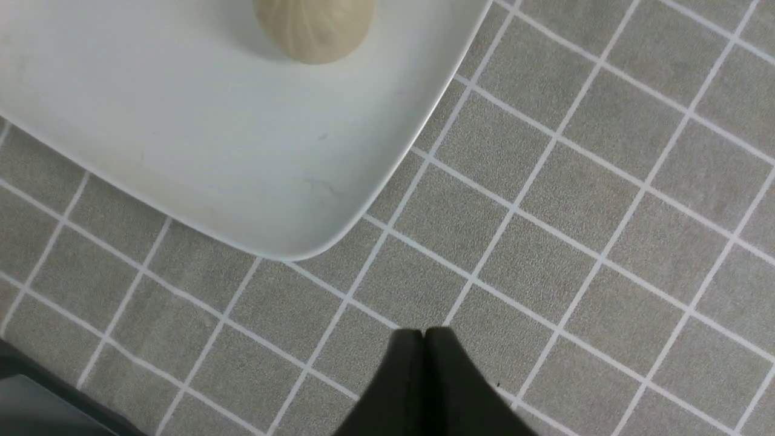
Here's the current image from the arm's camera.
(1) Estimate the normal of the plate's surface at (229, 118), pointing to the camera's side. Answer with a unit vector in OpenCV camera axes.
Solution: [-0.06, -0.04, -1.00]
